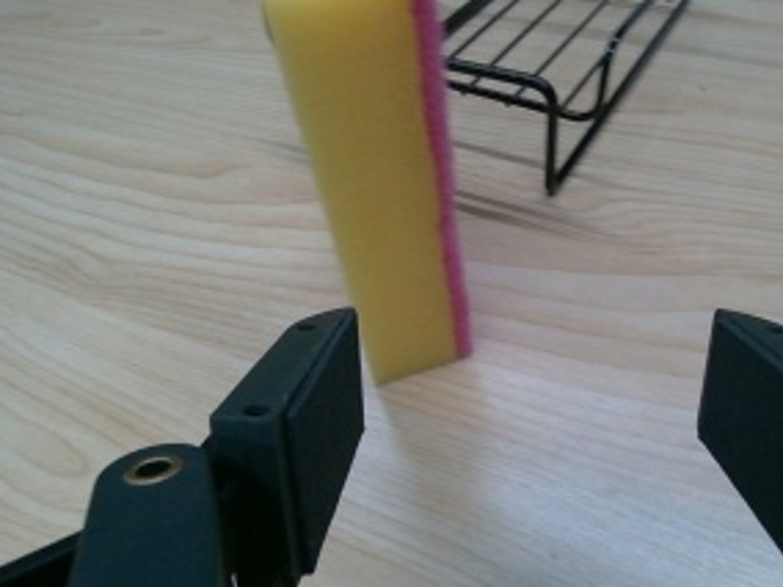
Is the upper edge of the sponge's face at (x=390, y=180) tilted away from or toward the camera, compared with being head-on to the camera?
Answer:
toward
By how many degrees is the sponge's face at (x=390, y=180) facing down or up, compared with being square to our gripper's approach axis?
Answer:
down by 31°
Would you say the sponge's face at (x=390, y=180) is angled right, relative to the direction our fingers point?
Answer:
yes
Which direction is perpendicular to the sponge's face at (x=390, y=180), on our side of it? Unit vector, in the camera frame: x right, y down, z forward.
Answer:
[0.15, 0.69, -0.71]
